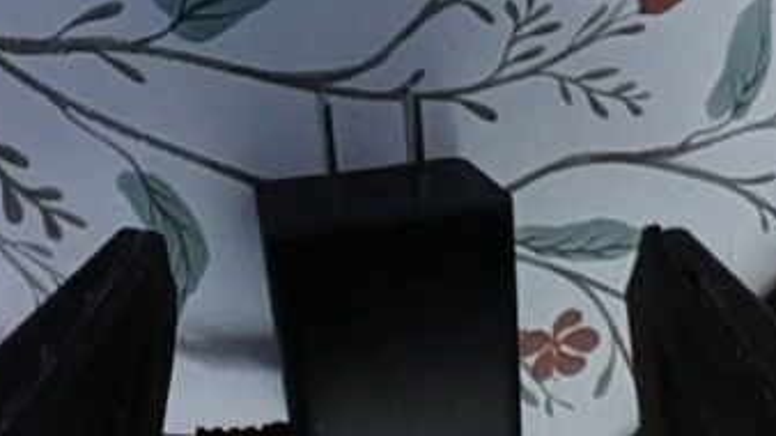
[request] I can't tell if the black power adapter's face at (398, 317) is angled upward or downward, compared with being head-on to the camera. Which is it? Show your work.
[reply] Normal (right, down, forward): (0.18, 0.37, -0.91)
Result: downward
